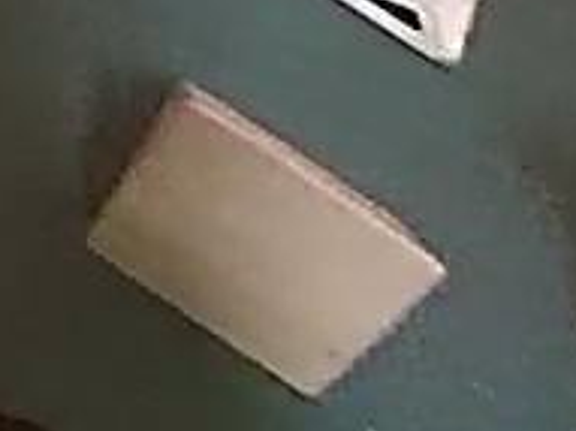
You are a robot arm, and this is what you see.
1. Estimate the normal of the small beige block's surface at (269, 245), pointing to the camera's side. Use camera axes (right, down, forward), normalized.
x=-0.17, y=0.45, z=-0.88
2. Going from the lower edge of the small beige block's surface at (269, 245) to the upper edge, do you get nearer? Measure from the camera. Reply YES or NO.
YES
